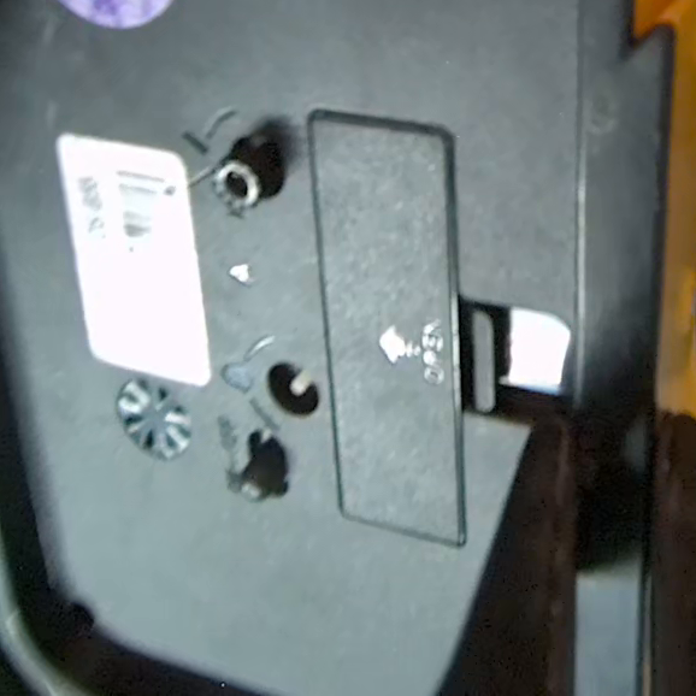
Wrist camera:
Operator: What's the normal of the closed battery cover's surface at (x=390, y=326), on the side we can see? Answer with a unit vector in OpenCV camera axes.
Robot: [-0.50, 0.54, -0.68]
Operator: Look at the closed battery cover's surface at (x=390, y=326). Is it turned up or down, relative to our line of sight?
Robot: down
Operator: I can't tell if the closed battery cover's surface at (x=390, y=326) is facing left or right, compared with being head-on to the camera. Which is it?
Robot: left
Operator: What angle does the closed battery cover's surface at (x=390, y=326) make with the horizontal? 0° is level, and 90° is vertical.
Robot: 16 degrees
